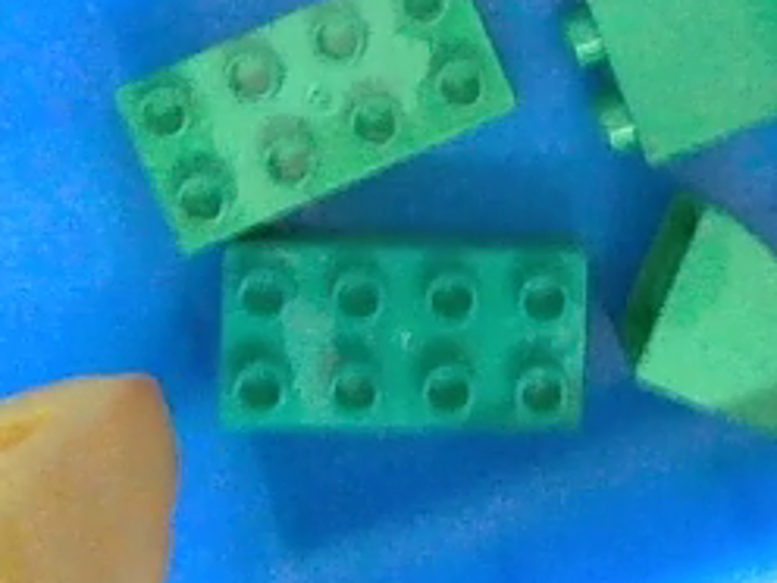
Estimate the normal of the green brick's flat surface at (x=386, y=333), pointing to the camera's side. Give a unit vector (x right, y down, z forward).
x=-0.07, y=0.15, z=-0.99
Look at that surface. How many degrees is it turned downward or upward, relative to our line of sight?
11° downward
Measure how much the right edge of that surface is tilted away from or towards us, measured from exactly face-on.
4° towards us
